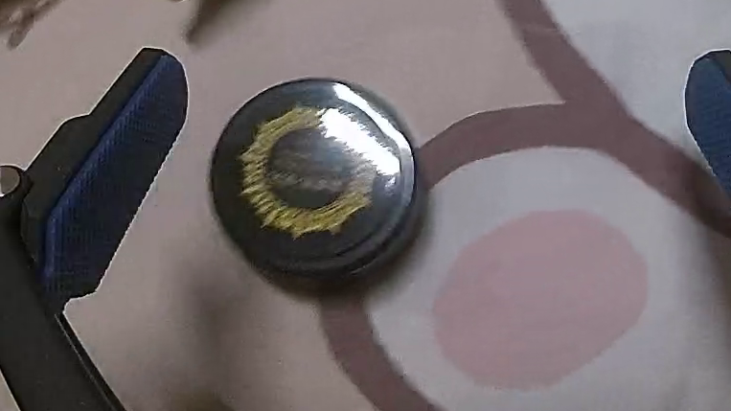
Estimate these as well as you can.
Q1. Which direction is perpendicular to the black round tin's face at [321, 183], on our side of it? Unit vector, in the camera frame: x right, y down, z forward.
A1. [-0.17, -0.18, -0.97]

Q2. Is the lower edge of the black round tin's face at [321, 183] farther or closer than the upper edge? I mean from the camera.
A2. closer

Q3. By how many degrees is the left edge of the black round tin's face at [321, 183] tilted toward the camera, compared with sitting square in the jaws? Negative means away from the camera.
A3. -4

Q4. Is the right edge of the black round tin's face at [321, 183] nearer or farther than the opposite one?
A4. nearer

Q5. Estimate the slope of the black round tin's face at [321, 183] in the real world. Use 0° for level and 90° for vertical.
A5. 2°

